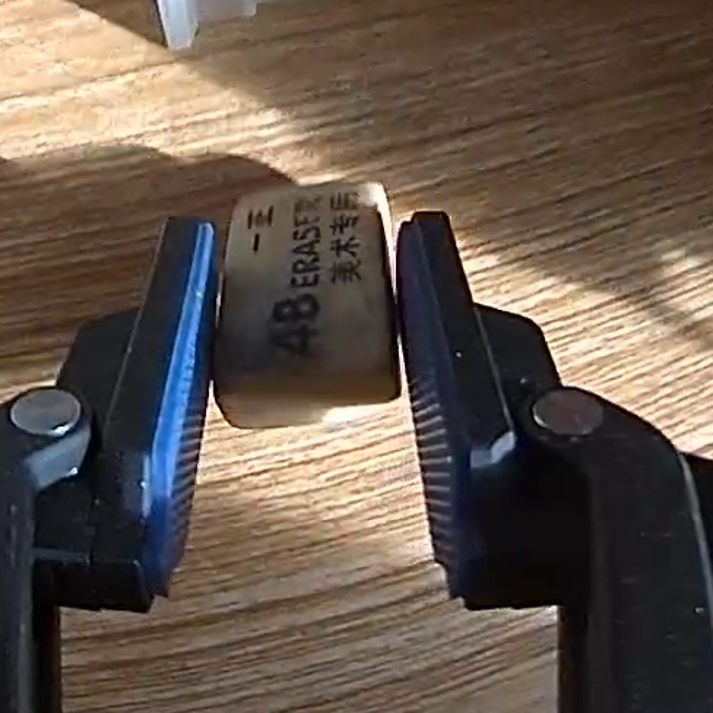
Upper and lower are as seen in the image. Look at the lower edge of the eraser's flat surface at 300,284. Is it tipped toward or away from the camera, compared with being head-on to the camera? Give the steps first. Normal (right, down, forward): (-0.12, -0.54, -0.84)
Result: toward the camera
